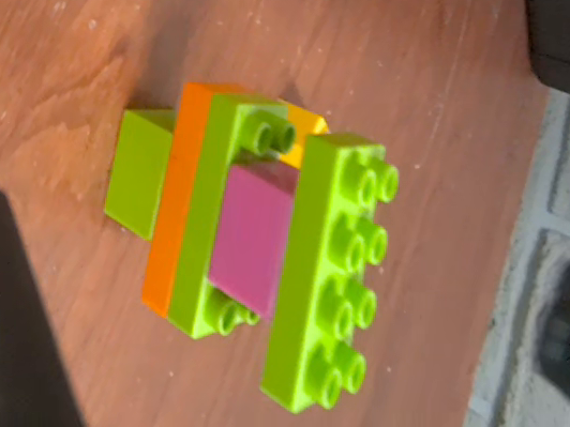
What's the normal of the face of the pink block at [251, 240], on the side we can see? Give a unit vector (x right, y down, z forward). x=-0.35, y=0.17, z=-0.92
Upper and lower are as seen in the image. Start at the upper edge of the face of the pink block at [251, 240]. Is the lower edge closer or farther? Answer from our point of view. farther
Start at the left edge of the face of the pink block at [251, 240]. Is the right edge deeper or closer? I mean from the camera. closer
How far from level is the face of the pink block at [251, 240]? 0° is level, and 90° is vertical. 84 deg
